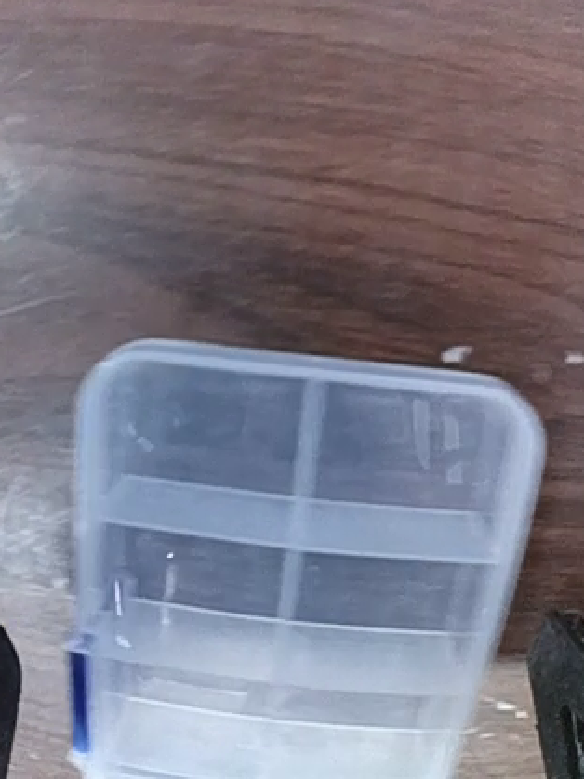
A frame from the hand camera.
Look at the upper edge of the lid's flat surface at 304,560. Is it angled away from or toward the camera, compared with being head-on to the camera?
Toward the camera.
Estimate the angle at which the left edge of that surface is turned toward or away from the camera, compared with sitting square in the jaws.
Away from the camera by 4°.
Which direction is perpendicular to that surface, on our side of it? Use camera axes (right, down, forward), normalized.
[-0.03, 0.19, -0.98]
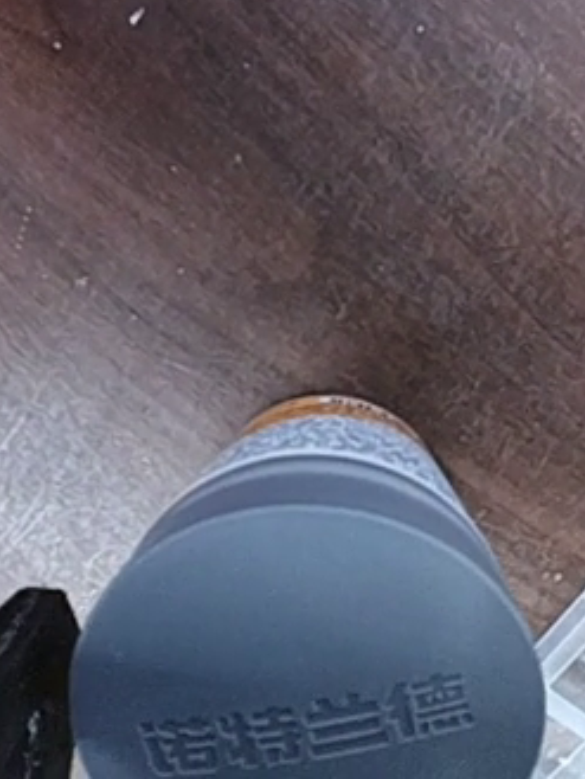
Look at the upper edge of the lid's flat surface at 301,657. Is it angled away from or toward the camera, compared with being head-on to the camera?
Toward the camera.
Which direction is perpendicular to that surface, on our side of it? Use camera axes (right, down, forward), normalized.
[-0.05, 0.09, -0.99]
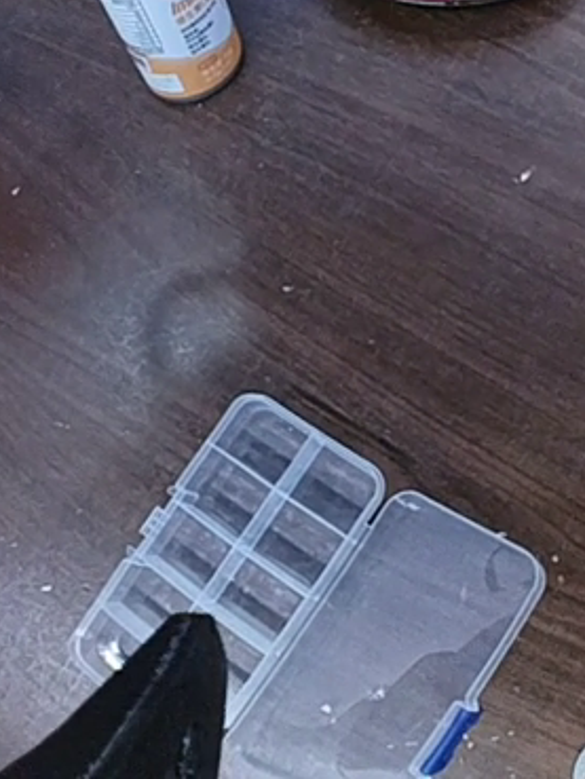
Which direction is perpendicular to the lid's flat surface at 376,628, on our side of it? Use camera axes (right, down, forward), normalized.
[-0.20, -0.26, -0.95]
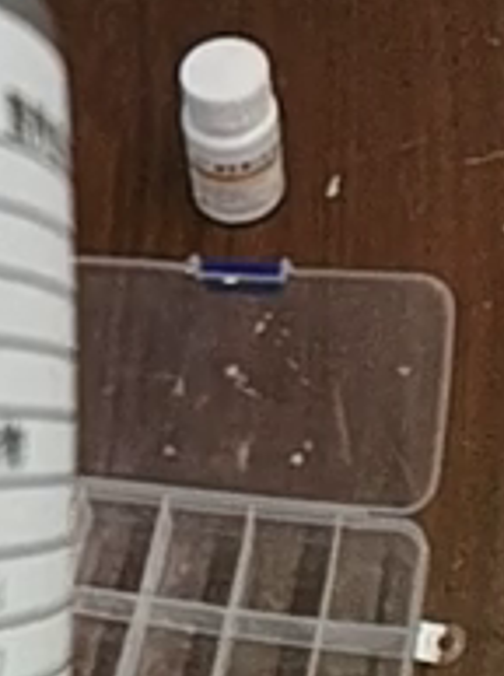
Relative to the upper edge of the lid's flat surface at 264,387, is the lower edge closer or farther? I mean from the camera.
Closer.
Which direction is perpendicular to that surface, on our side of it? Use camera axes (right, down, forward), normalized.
[-0.07, -0.55, -0.83]
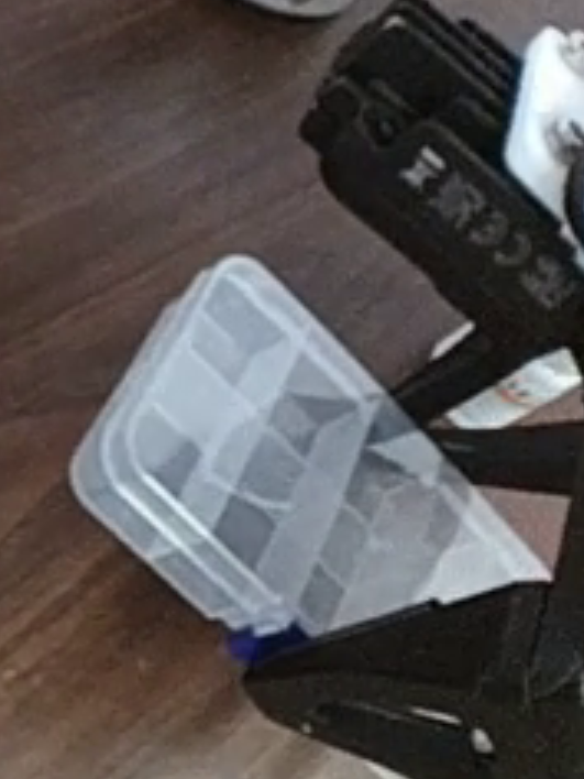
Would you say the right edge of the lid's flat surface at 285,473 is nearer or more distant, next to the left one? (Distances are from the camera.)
More distant.
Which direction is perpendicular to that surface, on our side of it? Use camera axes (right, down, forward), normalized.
[0.64, -0.36, -0.68]
